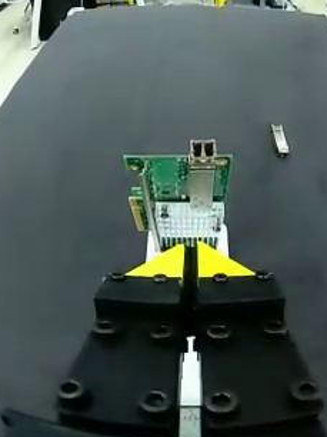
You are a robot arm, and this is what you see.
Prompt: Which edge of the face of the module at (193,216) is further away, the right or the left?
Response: left

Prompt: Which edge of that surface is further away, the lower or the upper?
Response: lower

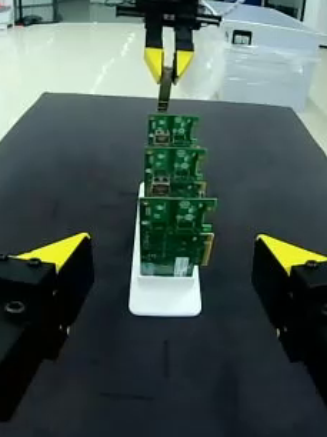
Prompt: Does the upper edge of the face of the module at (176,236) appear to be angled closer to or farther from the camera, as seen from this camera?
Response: closer

